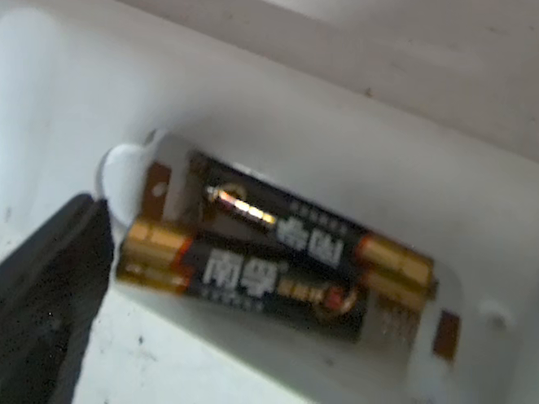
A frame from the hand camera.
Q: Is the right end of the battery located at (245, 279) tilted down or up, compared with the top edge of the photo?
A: down
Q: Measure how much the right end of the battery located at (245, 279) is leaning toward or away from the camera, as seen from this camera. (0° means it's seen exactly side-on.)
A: toward by 1°
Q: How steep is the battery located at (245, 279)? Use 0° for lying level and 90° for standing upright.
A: 16°
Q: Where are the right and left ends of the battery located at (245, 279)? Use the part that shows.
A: (366, 317) and (123, 240)
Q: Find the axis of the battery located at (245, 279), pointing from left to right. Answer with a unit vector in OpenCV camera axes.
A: (0.96, 0.29, -0.01)
